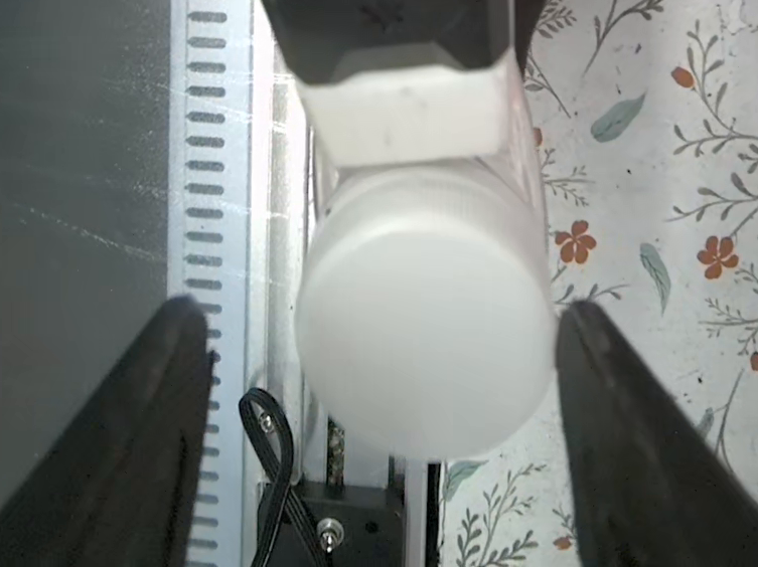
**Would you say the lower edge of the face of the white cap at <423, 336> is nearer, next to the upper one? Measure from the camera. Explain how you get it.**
Normal (right, down, forward): x=-0.11, y=0.56, z=-0.82
Result: no

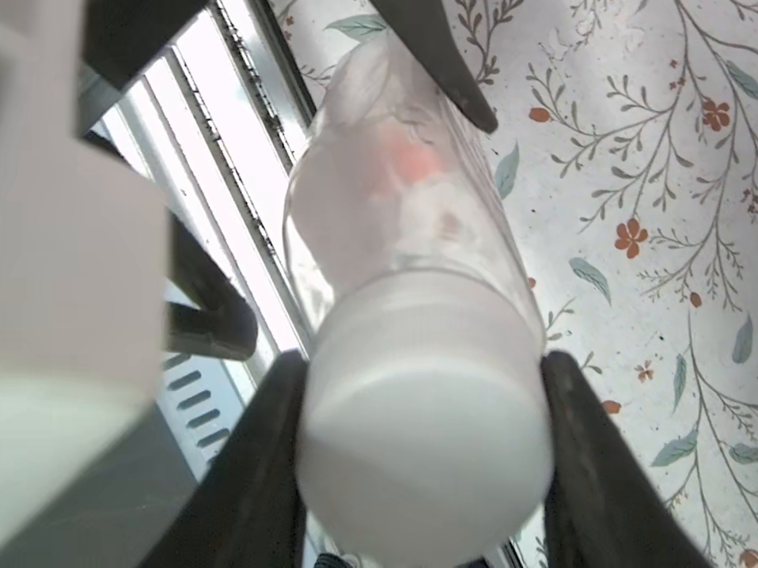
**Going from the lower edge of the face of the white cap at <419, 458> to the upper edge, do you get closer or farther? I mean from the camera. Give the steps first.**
Normal (right, down, forward): x=-0.06, y=0.50, z=-0.87
Result: closer

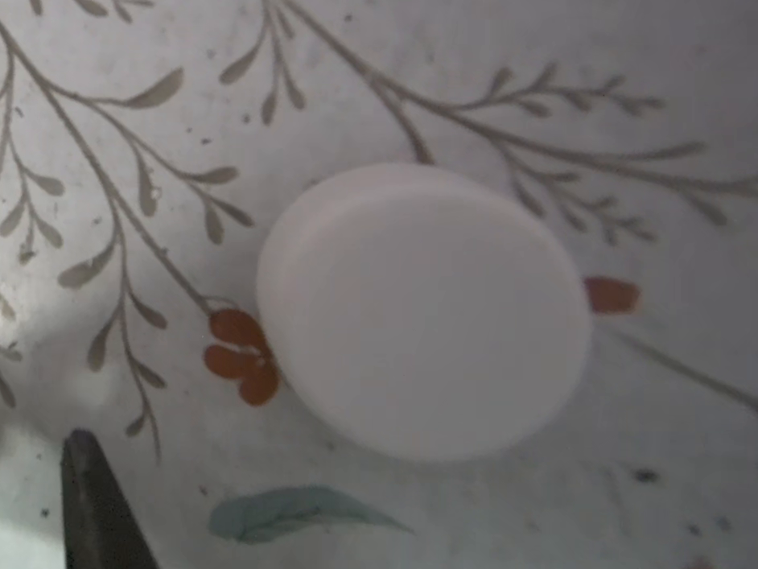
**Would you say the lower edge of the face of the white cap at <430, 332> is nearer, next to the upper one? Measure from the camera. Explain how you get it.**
Normal (right, down, forward): x=0.30, y=0.26, z=-0.92
Result: no

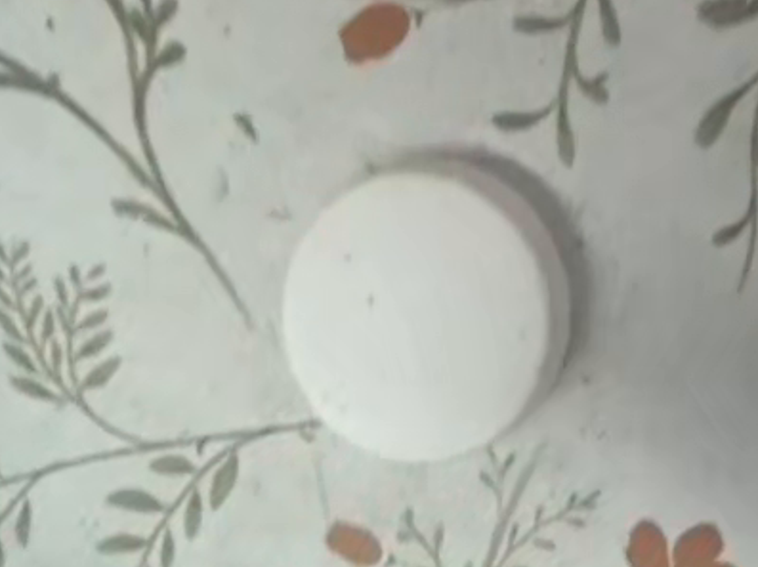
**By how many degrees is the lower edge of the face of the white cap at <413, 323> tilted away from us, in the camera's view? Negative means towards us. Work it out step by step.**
Normal (right, down, forward): x=-0.36, y=-0.03, z=-0.93
Result: 0

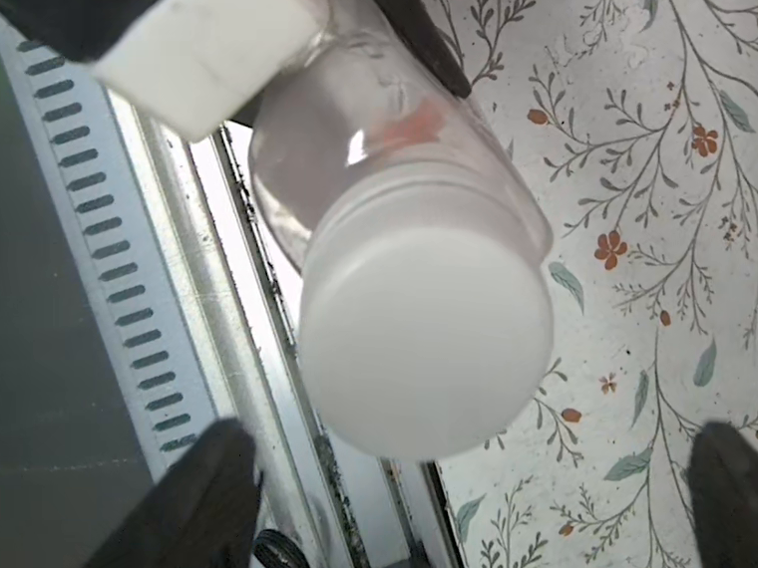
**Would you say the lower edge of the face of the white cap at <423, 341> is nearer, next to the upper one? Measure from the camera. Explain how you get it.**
Normal (right, down, forward): x=0.04, y=0.49, z=-0.87
Result: no

